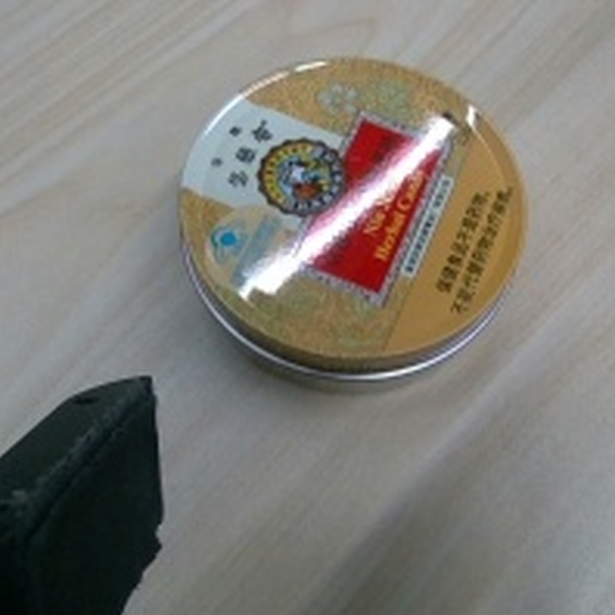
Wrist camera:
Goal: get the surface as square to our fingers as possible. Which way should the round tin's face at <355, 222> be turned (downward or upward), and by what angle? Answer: Turn it down by 36 degrees
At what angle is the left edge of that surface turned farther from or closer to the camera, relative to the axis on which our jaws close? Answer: Closer by 4 degrees
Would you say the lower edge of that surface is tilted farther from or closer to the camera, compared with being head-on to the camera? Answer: Closer
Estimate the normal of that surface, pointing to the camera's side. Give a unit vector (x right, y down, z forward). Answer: x=-0.01, y=-0.40, z=-0.92
